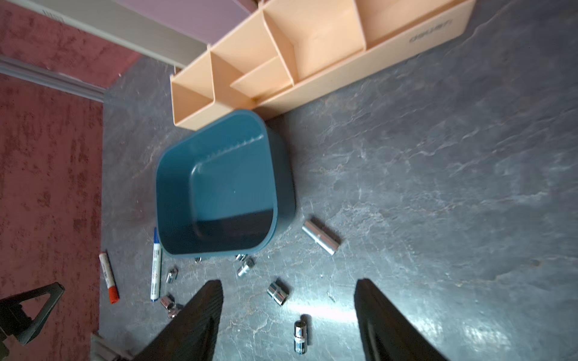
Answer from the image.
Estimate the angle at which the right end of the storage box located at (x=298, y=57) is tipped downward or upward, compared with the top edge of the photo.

Upward by 16°.

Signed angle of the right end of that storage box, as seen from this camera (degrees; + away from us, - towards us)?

-15

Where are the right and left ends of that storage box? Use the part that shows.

(x=473, y=7) and (x=162, y=96)

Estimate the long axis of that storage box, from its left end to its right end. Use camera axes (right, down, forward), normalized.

[0.95, -0.08, -0.29]

